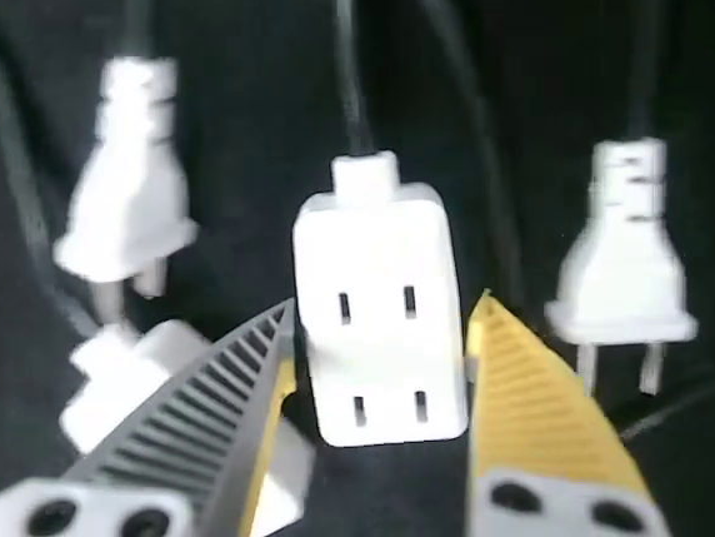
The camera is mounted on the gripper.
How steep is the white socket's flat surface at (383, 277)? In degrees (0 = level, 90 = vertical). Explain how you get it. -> Normal (right, down, forward): [-0.03, 0.19, -0.98]
Up: [-0.03, 0.34, -0.94]
Result: 9°
